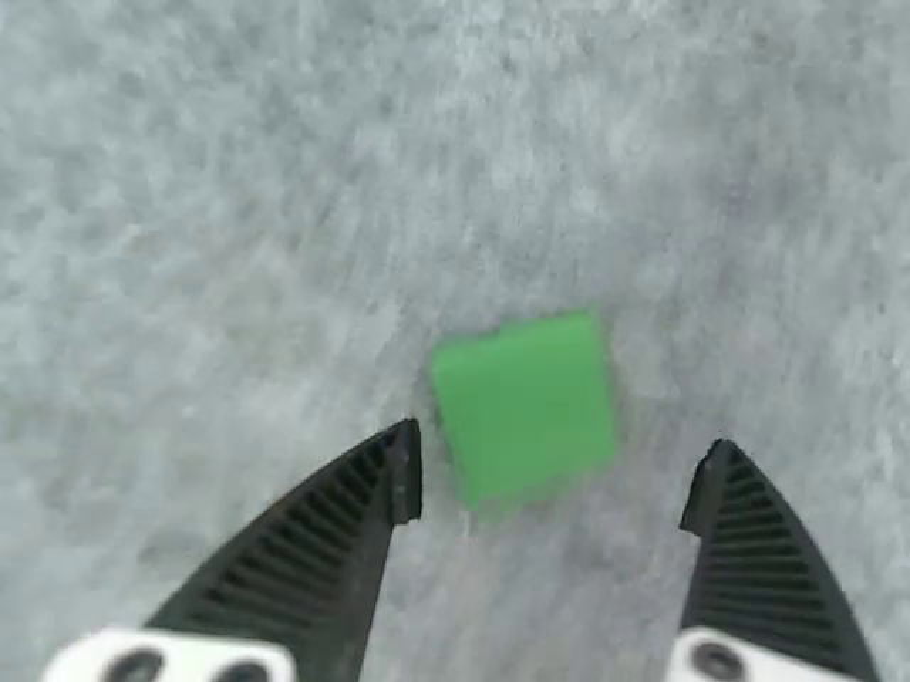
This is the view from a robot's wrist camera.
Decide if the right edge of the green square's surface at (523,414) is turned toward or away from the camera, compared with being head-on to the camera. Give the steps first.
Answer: Normal (right, down, forward): x=0.18, y=0.14, z=-0.97
Result: Away from the camera.
